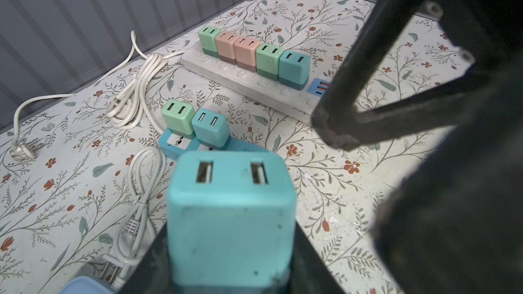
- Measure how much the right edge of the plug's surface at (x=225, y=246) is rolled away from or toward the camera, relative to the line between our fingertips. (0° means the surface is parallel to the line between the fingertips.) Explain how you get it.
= Normal (right, down, forward): (0.12, 0.41, -0.90)
Line between the fingertips: (0.99, -0.02, 0.15)
Result: 1° toward.
